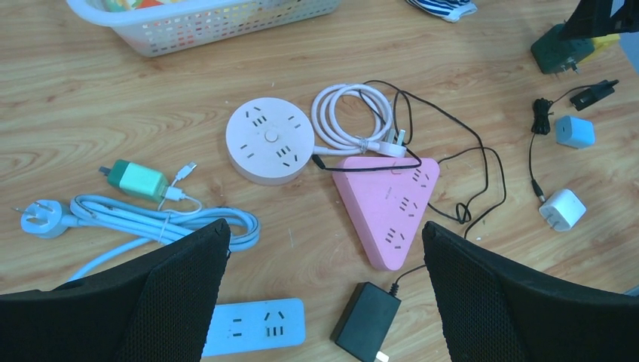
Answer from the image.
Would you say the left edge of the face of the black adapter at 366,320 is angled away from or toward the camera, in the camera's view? toward
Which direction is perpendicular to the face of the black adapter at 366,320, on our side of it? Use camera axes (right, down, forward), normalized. (0.17, -0.33, -0.93)
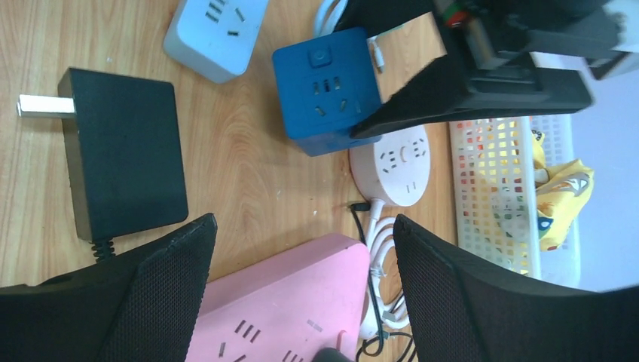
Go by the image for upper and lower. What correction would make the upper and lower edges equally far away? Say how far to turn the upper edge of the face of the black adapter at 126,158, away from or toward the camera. turn it 6° toward the camera
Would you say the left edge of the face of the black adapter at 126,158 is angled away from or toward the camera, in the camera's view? toward
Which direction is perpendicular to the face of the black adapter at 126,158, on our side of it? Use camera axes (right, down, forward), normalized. (0.73, -0.06, -0.69)
